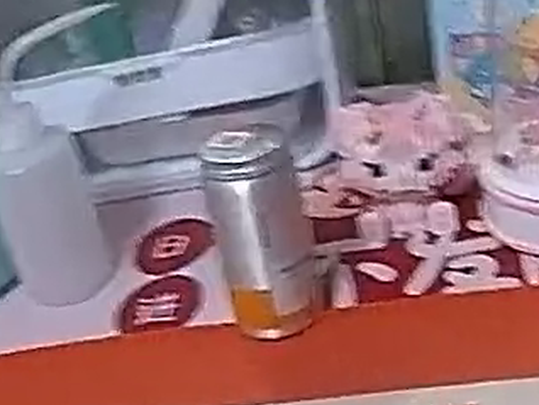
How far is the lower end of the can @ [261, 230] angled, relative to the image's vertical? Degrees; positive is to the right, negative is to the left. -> 12
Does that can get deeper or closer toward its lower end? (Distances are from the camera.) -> Deeper.
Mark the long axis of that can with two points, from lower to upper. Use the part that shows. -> [285, 336] and [239, 125]
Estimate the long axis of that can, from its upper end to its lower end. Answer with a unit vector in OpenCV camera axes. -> [0.20, 0.92, 0.34]
